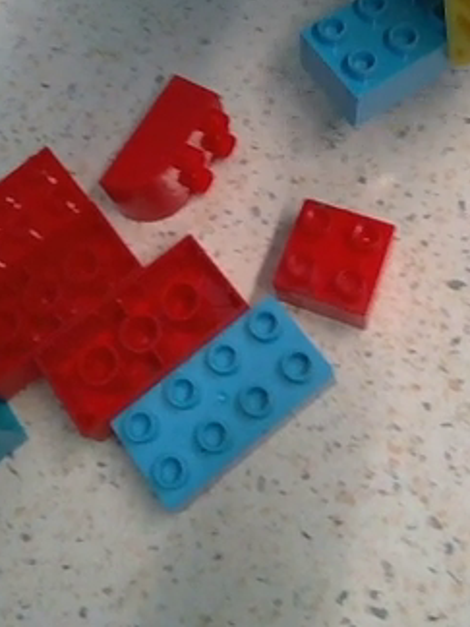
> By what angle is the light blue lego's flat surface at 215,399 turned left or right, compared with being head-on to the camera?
7 degrees left
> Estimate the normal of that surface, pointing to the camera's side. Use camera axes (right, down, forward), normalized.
[-0.11, -0.21, -0.97]
